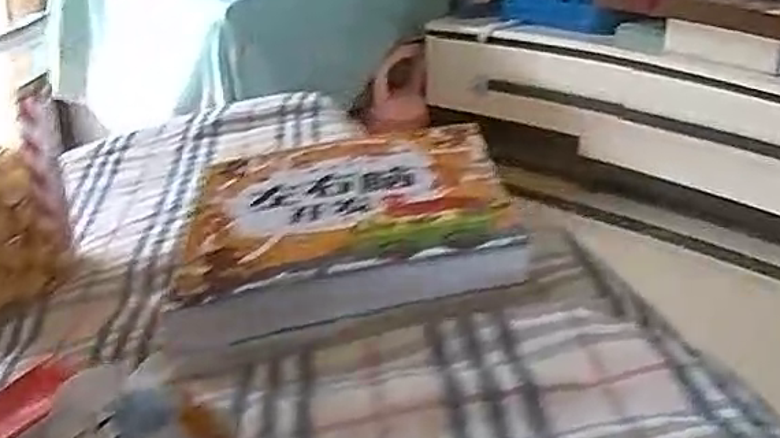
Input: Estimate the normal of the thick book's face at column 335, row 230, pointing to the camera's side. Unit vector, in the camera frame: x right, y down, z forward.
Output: [-0.08, -0.91, -0.41]
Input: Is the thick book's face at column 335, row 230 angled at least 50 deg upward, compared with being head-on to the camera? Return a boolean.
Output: True
